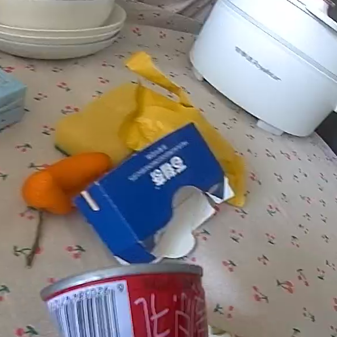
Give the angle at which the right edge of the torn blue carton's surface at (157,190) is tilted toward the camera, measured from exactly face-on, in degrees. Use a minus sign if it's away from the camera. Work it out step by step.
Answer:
Normal (right, down, forward): x=0.51, y=-0.23, z=-0.83
Result: -29
